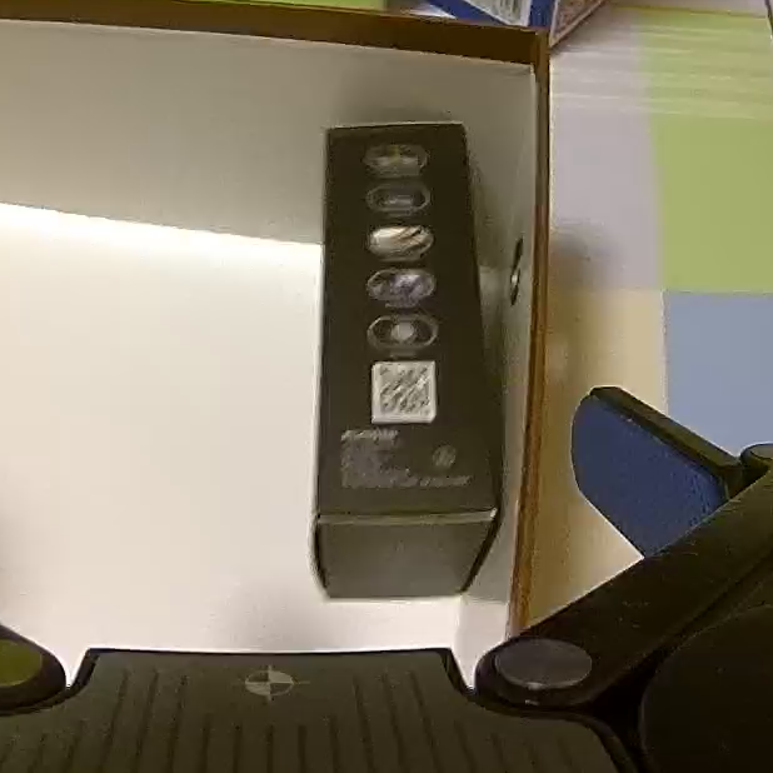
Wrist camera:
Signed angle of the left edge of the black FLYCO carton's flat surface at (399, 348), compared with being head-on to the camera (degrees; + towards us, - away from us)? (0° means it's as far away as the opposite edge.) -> 1
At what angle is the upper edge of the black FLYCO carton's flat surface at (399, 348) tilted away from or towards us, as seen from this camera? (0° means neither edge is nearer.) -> away from us by 29 degrees
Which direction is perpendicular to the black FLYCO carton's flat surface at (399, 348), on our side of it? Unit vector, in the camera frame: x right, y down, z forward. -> x=0.00, y=-0.45, z=-0.89
